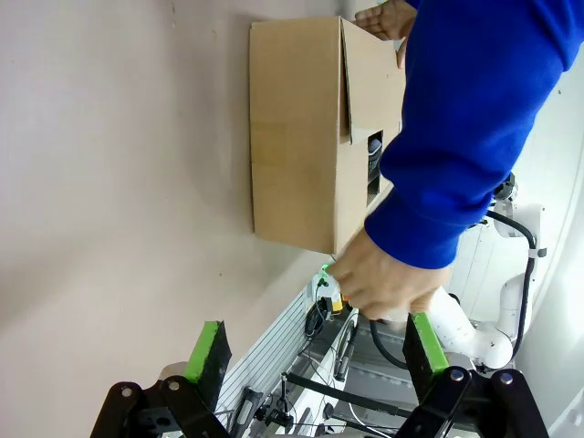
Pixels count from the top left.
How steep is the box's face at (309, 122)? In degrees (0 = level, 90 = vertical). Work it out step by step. Normal (right, down, forward): (-0.45, 0.37, -0.82)
Up: (0.89, 0.20, -0.42)
Result: 89 deg
